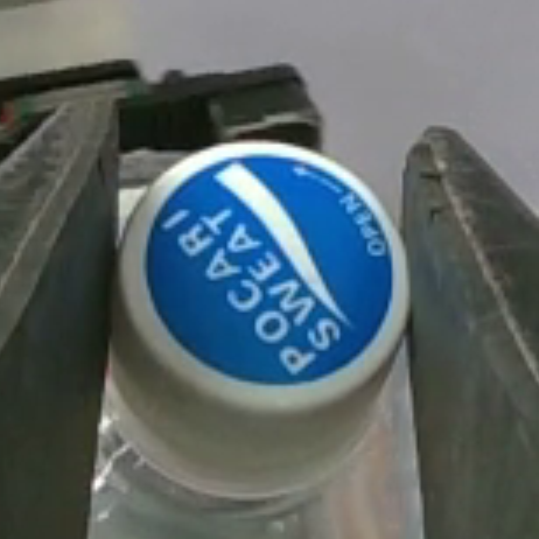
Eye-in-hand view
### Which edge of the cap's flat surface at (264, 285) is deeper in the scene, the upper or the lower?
the upper edge

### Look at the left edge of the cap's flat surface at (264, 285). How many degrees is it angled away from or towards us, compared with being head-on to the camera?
towards us by 6 deg

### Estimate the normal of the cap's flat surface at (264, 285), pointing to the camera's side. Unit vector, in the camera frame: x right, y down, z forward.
[0.10, -0.19, -0.98]

